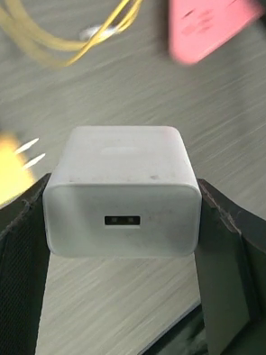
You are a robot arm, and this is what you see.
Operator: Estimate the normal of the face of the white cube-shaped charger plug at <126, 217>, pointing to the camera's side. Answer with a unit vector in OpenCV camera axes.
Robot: (0.02, 0.45, -0.89)
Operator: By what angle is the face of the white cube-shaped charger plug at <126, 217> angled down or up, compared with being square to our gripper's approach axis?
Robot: 29° up
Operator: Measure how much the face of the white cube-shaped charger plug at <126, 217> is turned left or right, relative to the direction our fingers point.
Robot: 1° right
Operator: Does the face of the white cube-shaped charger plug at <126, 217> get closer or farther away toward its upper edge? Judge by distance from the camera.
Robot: Closer
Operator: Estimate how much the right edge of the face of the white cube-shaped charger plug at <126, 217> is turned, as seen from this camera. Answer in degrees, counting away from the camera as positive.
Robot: 0
